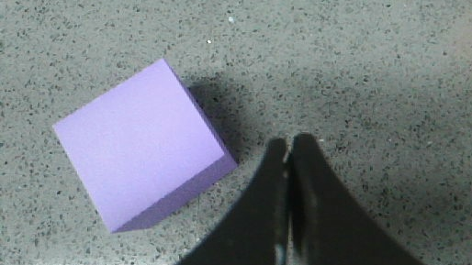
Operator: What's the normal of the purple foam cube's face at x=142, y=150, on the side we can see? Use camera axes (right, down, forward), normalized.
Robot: (-0.10, -0.14, -0.98)
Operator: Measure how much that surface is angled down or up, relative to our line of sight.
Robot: 7 degrees up
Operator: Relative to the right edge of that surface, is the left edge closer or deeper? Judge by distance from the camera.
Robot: deeper
